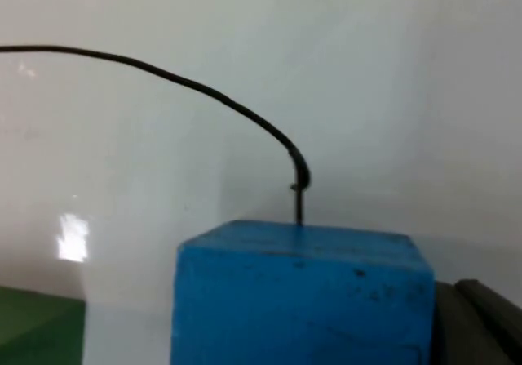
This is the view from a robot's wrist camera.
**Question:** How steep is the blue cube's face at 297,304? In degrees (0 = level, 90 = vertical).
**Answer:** 1°

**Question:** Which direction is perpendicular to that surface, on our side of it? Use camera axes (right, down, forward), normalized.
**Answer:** x=-0.16, y=0.03, z=-0.99

